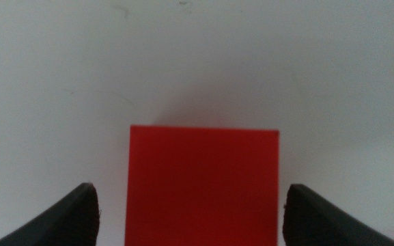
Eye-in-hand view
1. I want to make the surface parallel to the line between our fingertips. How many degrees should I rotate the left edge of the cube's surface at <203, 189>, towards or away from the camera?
Turn it away from the camera by 1 degree
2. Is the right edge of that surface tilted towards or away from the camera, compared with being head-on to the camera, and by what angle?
Away by 7 degrees
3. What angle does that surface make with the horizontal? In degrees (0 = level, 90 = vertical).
3 degrees
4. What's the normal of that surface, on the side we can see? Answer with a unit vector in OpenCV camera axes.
x=0.09, y=-0.07, z=-0.99
